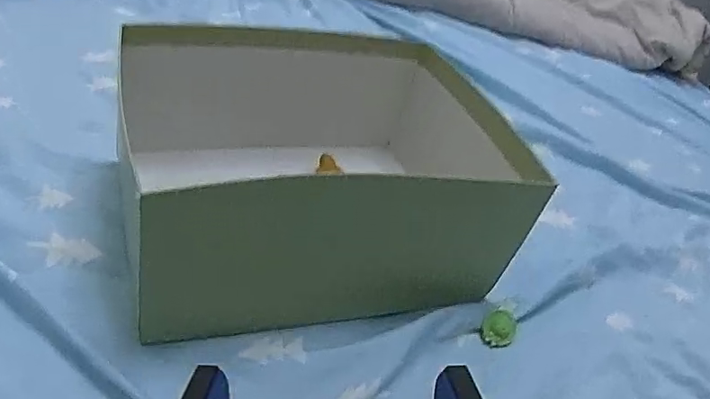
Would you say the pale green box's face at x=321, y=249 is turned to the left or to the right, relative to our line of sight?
Right.

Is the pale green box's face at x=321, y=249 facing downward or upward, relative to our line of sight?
Down.

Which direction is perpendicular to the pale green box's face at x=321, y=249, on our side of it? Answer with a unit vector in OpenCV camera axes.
[0.37, 0.62, -0.69]

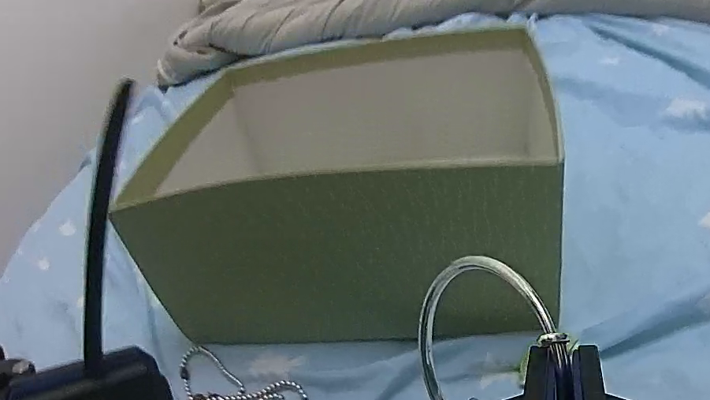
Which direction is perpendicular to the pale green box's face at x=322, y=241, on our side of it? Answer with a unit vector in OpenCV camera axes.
[-0.22, 0.56, -0.80]

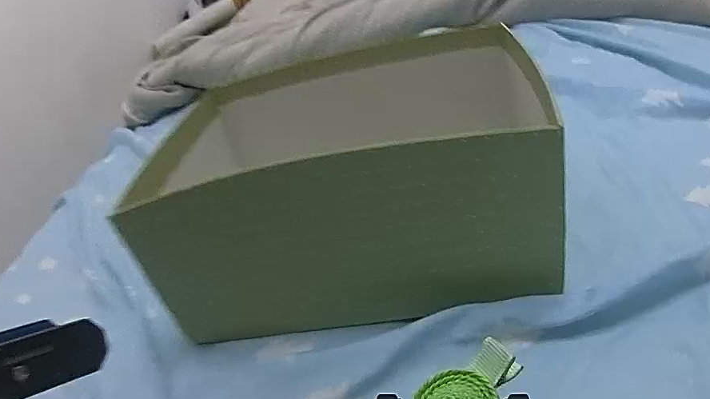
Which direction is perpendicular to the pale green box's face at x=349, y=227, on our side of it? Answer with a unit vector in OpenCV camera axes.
[-0.13, 0.52, -0.85]

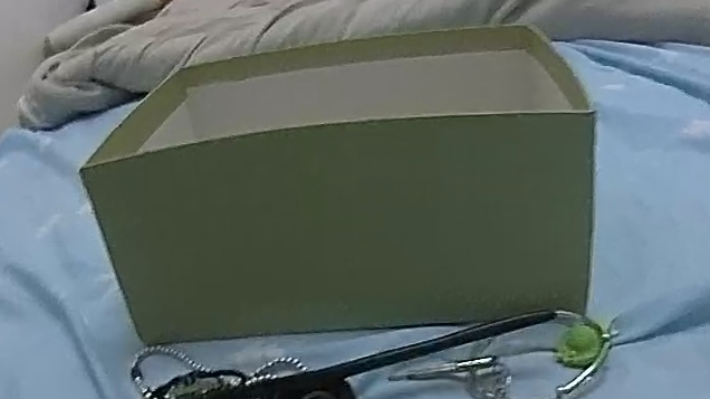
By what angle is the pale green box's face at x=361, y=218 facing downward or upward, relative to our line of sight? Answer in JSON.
{"direction": "down", "degrees": 25}

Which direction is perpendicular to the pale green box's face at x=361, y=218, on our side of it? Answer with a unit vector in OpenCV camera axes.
[-0.09, 0.39, -0.92]

